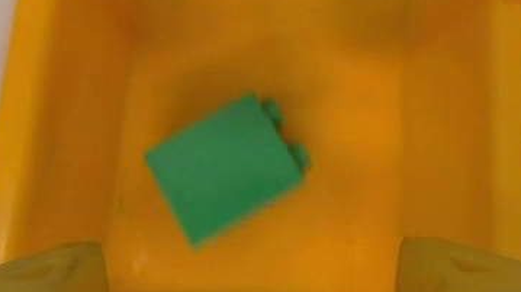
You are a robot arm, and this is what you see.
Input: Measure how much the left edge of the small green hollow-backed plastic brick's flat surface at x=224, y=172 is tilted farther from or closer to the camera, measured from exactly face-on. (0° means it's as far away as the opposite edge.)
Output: 4 degrees farther
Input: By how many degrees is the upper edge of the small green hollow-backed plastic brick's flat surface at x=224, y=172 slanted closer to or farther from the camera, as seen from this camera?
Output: 1 degree farther
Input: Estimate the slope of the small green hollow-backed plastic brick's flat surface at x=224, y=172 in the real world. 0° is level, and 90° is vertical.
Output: 0 degrees
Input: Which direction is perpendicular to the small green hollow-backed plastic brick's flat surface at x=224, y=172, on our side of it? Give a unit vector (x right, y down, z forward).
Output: (0.00, -0.07, -1.00)
